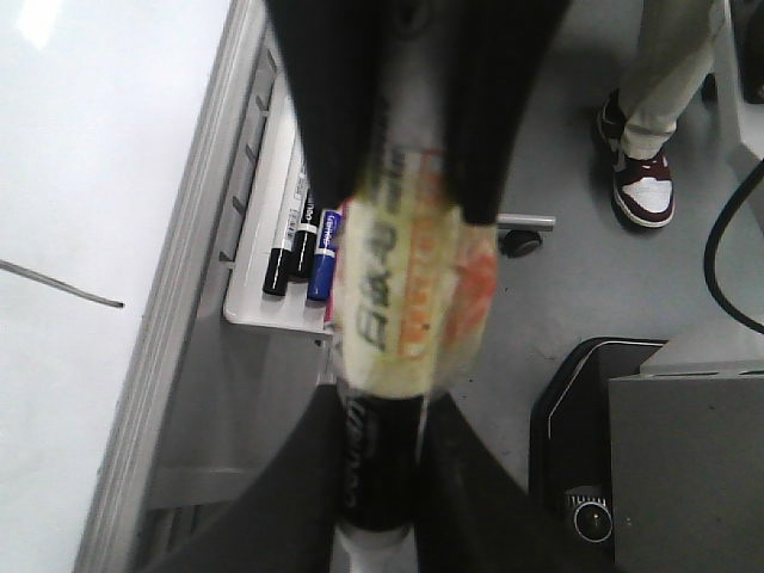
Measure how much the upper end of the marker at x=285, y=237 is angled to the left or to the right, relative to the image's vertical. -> right by 12 degrees
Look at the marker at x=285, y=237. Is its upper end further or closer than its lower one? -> further
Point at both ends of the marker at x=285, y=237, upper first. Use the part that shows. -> x=297, y=179 and x=273, y=295
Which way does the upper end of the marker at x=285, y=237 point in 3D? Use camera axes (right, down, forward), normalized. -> (0.14, -0.95, 0.26)
